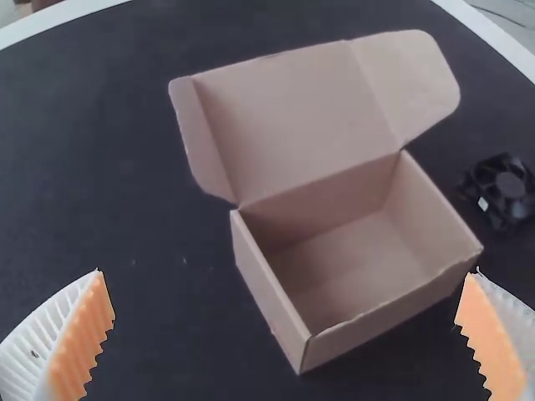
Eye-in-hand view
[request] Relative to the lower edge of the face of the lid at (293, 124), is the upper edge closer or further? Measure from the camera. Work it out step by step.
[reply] Normal (right, down, forward): x=0.15, y=-0.21, z=-0.97
Result: further
